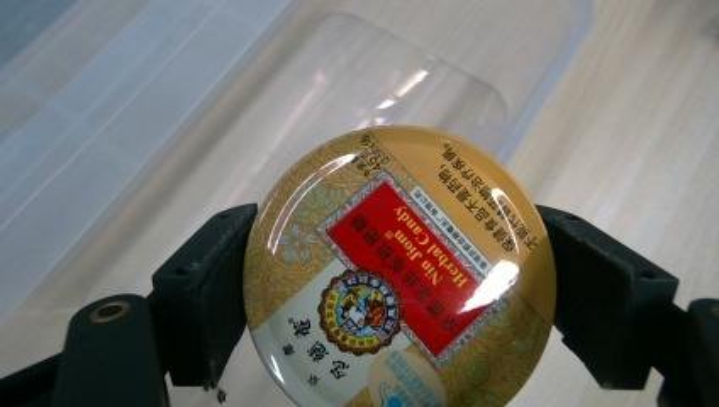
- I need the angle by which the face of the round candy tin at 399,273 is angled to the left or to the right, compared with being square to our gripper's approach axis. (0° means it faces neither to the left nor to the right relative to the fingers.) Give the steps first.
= Normal (right, down, forward): x=0.00, y=-0.12, z=-0.99
Fingers: x=0.00, y=-0.30, z=0.95
Result: 0°
